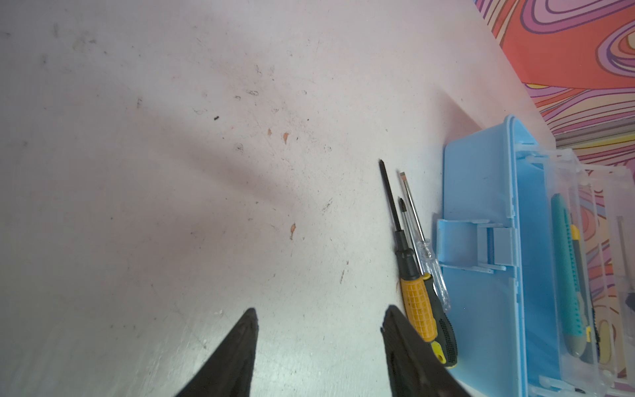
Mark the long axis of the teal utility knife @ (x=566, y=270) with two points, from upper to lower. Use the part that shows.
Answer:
(x=558, y=193) and (x=575, y=357)
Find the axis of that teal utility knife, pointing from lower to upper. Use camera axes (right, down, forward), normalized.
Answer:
(0.19, -0.95, 0.26)
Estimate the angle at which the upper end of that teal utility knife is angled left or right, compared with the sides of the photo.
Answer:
left by 6°
